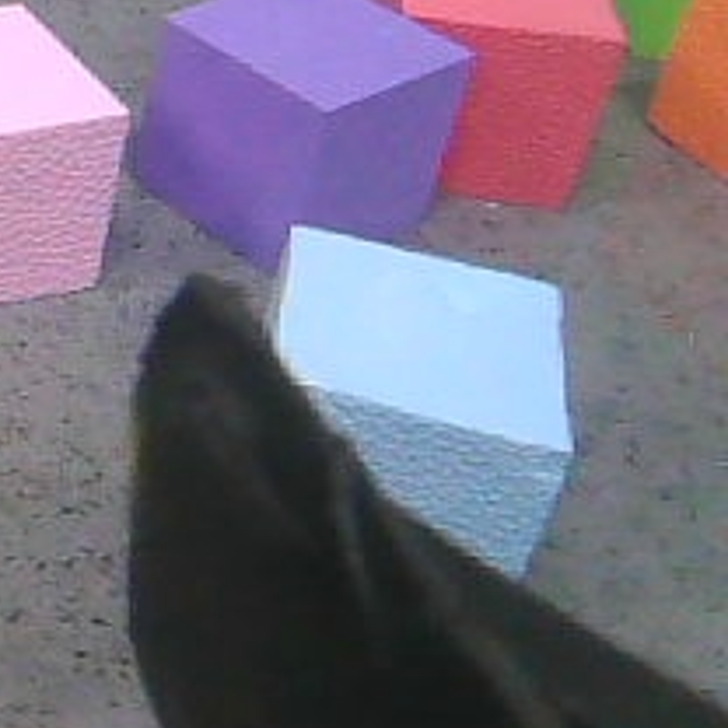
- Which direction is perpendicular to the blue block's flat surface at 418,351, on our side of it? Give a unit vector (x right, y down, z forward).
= (0.26, -0.76, -0.60)
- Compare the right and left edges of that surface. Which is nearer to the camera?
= the left edge
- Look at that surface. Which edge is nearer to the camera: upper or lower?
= the lower edge
